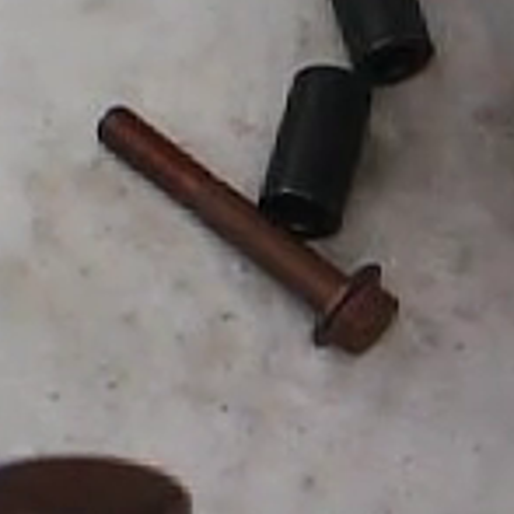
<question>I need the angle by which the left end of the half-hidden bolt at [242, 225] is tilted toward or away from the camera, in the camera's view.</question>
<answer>20 degrees away</answer>
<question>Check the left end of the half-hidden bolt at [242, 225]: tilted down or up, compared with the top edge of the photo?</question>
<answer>Up</answer>
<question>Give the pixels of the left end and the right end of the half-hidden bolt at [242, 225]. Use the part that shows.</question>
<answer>[103, 117] and [384, 336]</answer>
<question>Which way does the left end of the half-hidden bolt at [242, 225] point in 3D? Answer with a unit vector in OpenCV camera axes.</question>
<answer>(-0.74, -0.59, 0.31)</answer>
